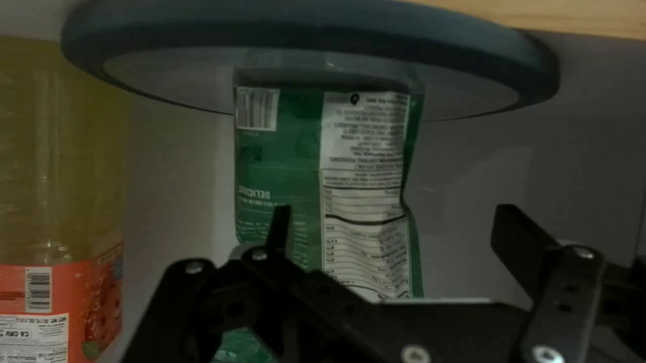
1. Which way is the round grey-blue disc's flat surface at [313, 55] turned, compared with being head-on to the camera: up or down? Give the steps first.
Normal (right, down, forward): (-0.08, 1.00, 0.05)
Result: Down
